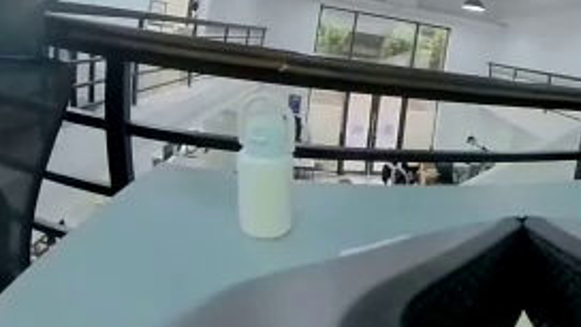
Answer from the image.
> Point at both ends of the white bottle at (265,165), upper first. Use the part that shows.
(265,94) and (270,238)
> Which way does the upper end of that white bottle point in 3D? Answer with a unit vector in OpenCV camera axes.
[-0.02, -0.96, -0.28]
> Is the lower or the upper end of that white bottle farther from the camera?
The lower end.
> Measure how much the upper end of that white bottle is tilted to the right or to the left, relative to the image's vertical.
To the left by 2 degrees.
